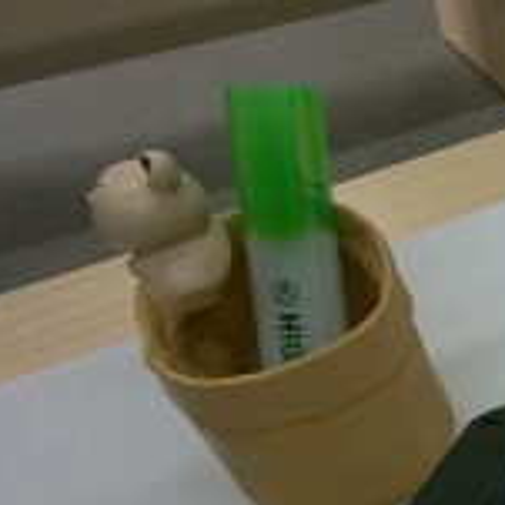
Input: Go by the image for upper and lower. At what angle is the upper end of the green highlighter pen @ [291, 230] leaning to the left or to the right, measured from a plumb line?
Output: 22° to the right
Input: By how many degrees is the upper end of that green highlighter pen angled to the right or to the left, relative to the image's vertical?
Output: 6° to the left
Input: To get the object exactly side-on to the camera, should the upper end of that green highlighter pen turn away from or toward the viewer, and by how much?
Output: Turn it 2° toward the viewer
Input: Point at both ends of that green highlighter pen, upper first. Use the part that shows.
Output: [277, 85] and [304, 364]
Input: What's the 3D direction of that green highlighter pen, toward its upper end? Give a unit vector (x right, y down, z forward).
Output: (-0.05, -1.00, 0.01)
